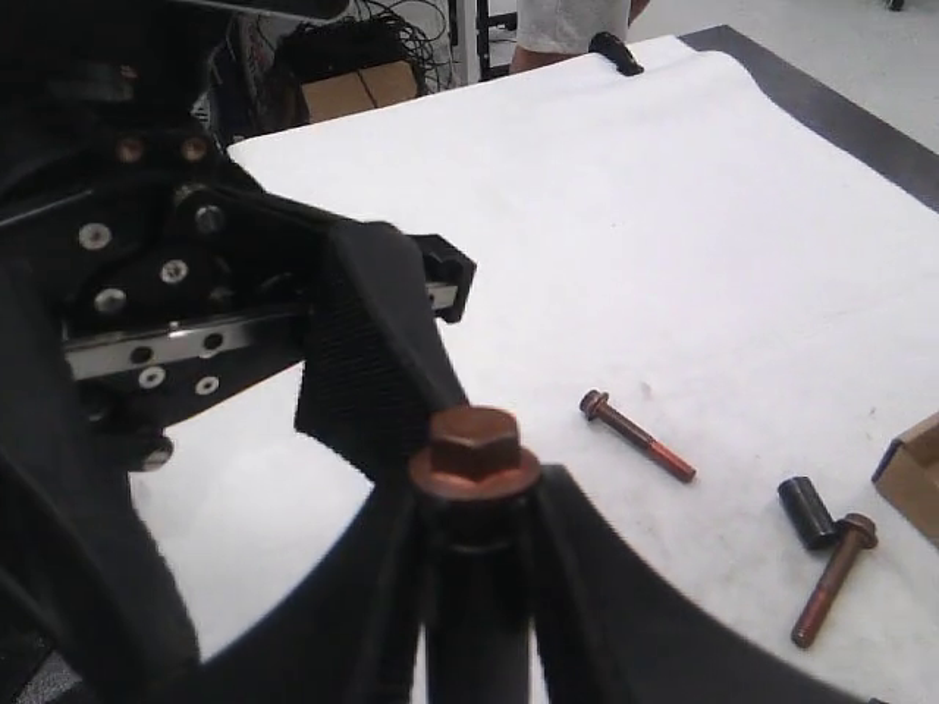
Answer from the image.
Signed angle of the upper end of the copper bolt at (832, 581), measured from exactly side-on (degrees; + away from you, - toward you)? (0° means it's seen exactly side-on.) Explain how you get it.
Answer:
Ends: upper (866, 516); lower (798, 646)
Axis, lower to upper (right, down, forward): [0.64, -0.65, 0.41]
Result: 27
